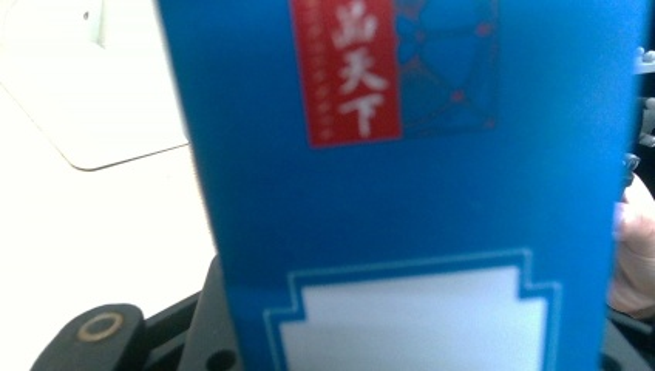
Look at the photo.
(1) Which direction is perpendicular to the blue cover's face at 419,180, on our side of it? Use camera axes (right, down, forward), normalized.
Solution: x=-0.04, y=0.32, z=-0.95
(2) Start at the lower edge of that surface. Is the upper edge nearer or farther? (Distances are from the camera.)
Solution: Nearer
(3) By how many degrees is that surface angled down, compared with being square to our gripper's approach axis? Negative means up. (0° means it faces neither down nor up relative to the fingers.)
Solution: 1
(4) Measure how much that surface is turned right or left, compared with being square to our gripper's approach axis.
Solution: Left by 2°
